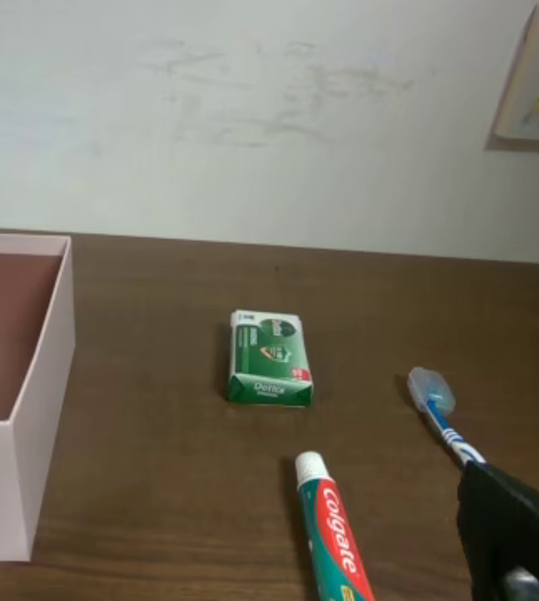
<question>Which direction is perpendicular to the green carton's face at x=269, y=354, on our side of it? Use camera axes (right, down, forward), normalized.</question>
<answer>[0.12, -0.85, -0.52]</answer>
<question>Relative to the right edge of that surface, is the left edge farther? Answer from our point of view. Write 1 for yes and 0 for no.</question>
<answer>0</answer>
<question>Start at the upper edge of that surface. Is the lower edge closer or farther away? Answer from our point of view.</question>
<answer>closer</answer>
